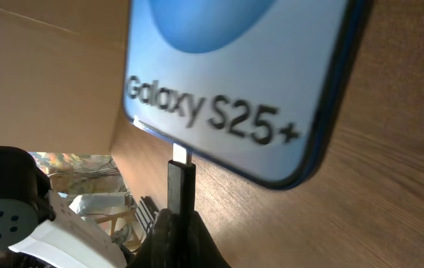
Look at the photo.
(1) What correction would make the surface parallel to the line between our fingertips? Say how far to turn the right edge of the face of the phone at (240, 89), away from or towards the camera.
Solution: Turn it away from the camera by 45°.
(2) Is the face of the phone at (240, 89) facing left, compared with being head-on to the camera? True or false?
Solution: True.
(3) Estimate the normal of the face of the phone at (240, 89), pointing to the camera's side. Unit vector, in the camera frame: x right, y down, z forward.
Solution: (-0.63, 0.07, -0.78)
